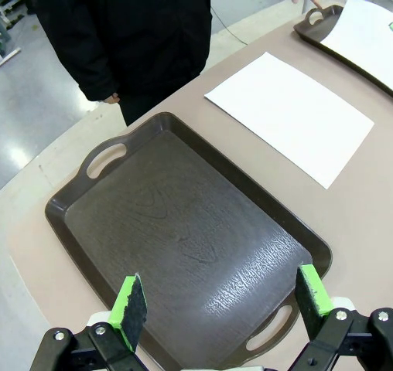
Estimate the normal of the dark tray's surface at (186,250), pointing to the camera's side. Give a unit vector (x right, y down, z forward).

(-0.07, -0.45, -0.89)

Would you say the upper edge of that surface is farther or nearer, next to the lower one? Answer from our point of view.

farther

